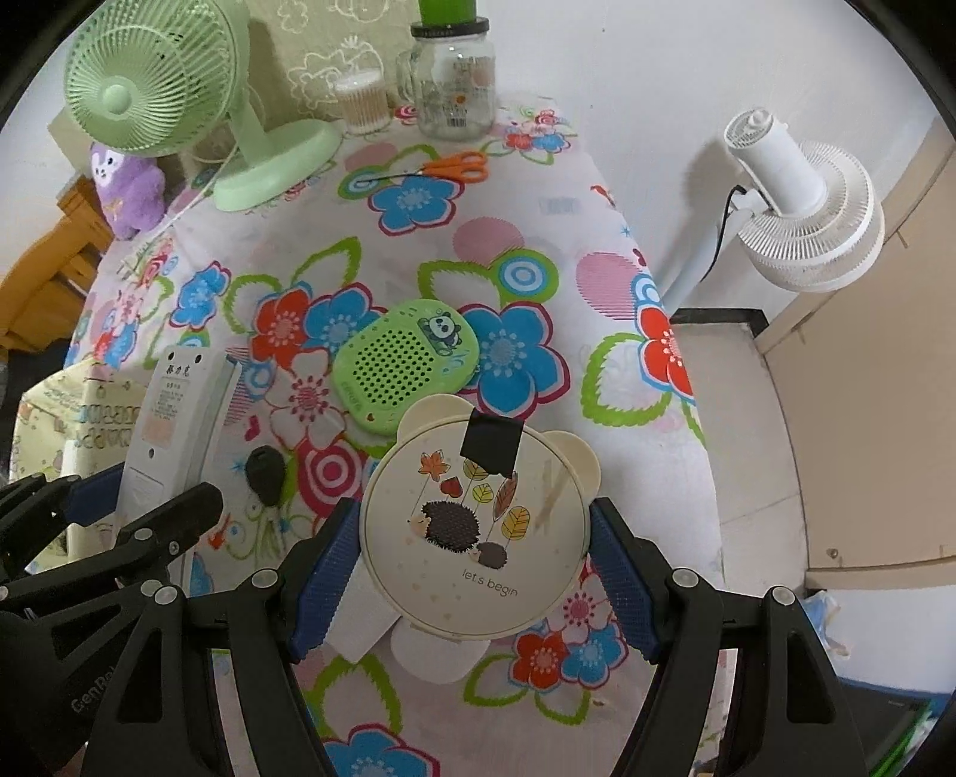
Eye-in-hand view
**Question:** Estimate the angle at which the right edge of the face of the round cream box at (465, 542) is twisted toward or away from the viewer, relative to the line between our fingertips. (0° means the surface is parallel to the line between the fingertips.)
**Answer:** Toward the viewer by 2 degrees

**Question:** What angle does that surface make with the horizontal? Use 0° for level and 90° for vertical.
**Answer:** 3 degrees

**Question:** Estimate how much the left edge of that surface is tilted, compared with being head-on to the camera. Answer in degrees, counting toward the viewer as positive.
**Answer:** -3

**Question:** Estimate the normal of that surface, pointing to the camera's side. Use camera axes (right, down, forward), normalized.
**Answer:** (-0.02, -0.33, -0.95)

